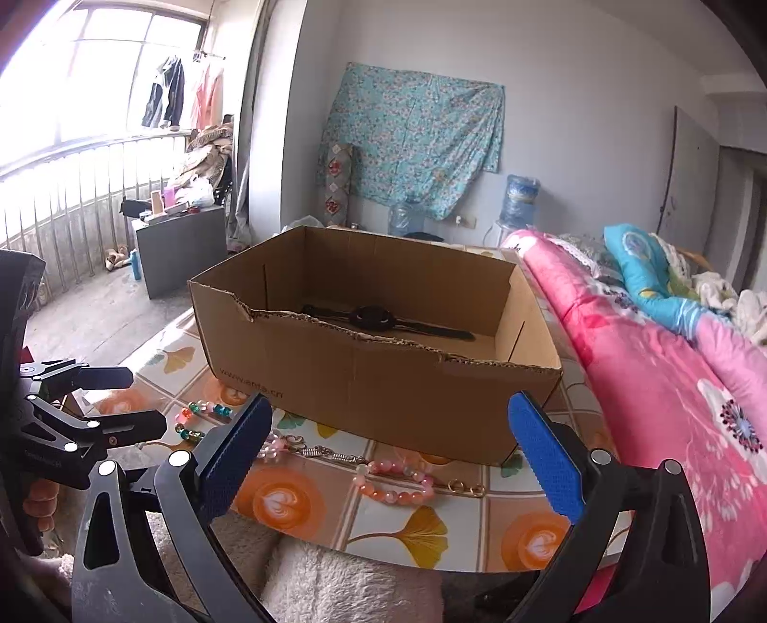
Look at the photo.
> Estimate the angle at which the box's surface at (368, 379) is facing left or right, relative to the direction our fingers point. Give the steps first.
Normal (right, down, forward): (-0.27, 0.45, -0.85)
Fingers: (0.02, -0.24, 0.97)
Result: left by 15 deg
